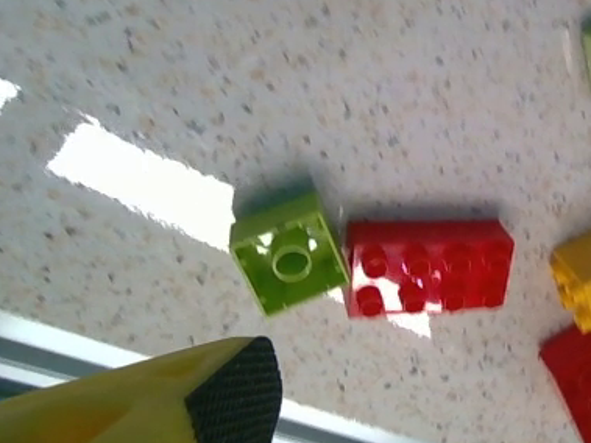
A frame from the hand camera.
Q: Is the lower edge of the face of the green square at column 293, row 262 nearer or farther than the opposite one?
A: farther
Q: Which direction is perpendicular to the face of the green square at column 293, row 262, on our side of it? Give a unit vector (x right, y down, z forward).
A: [0.08, 0.31, -0.95]
